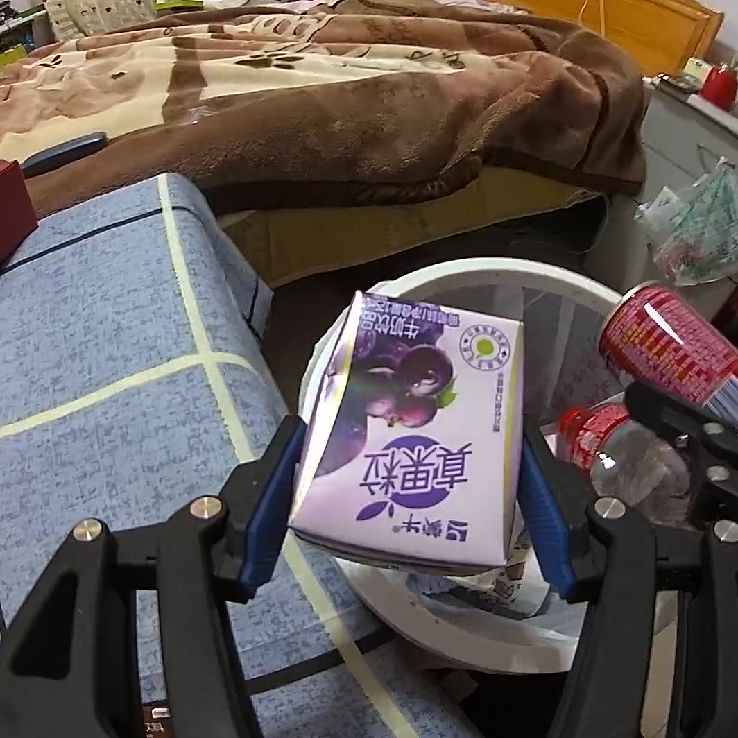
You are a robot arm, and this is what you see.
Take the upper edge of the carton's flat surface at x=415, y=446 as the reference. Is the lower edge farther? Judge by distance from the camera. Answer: no
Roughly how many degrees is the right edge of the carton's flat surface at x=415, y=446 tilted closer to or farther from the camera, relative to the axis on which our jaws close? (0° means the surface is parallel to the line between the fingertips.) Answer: 5° farther from the camera
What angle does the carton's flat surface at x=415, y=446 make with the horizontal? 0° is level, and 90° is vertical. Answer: 5°
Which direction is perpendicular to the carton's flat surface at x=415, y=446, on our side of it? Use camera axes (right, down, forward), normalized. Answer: x=0.02, y=-0.49, z=-0.87
